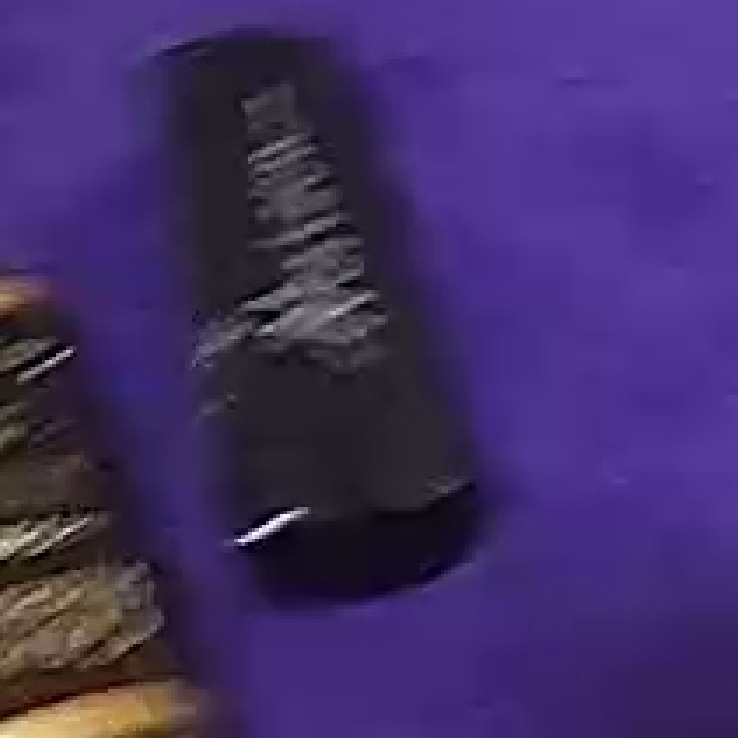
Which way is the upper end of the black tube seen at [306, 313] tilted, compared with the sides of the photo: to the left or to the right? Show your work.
Ends: upper [236, 31]; lower [377, 595]
Result: Left
